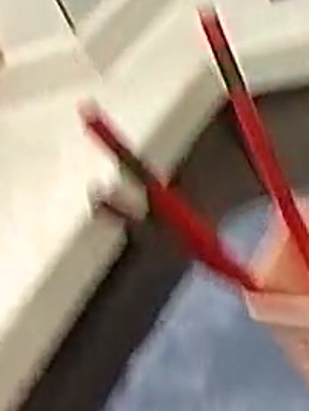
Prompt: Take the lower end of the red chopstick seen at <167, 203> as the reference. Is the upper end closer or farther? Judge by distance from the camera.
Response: closer

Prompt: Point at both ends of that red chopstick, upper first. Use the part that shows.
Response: <83, 106> and <254, 296>

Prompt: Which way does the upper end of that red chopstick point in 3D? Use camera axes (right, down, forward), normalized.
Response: x=-0.64, y=-0.69, z=-0.33

